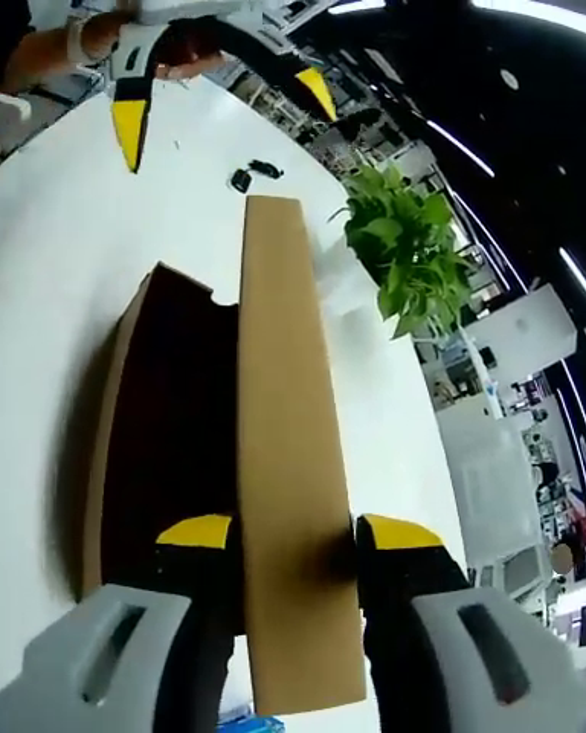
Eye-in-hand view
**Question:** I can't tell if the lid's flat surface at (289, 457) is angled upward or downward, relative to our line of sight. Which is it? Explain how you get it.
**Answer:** Normal (right, down, forward): (0.15, -0.57, -0.81)
Result: upward

